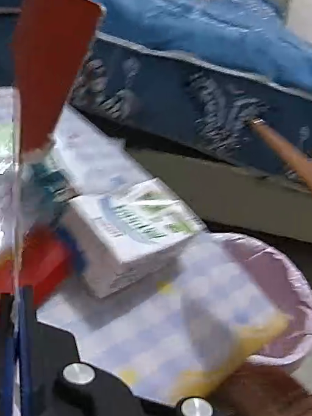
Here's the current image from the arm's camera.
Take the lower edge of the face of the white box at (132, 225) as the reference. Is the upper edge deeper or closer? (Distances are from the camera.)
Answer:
deeper
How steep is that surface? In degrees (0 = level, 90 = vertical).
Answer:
12°
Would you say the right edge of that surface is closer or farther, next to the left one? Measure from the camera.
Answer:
farther
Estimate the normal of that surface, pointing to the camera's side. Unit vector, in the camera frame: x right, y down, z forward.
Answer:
(0.51, -0.67, -0.53)
